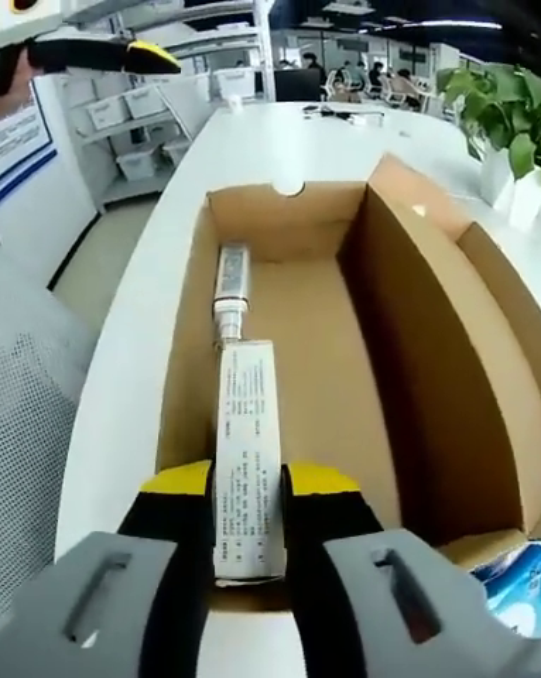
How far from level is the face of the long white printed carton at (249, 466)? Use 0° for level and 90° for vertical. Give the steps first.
Normal (right, down, forward): (0.02, -0.71, -0.71)
Up: (-0.05, -0.61, -0.79)
Result: 9 degrees
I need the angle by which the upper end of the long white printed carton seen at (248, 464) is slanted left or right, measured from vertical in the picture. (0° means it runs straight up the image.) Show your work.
Ends: upper (250, 341); lower (246, 586)
Result: right by 1 degree
